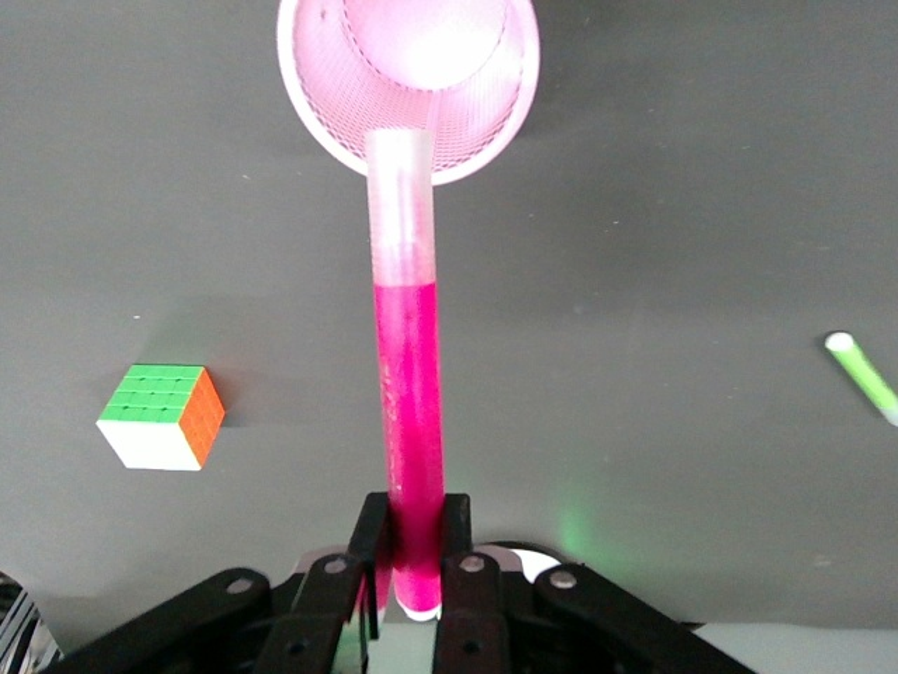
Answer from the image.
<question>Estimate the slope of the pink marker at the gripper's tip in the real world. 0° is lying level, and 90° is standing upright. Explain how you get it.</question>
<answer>Ends: lower [424, 619]; upper [393, 129]
Axis, upper to lower (right, down, forward): (0.04, 0.97, 0.24)
Up: (-0.04, 0.67, -0.74)
Result: 28°</answer>
